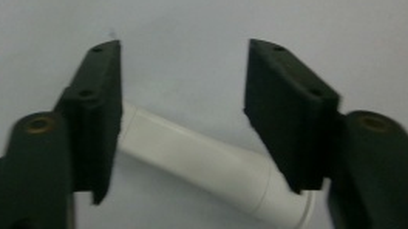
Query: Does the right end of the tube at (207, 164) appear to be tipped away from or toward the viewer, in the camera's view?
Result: Away.
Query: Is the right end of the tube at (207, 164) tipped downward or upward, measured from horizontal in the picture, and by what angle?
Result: 25° down.
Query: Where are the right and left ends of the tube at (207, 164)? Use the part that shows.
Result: (310, 212) and (117, 122)
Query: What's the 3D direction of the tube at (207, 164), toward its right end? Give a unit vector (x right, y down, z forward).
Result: x=0.91, y=0.40, z=0.08
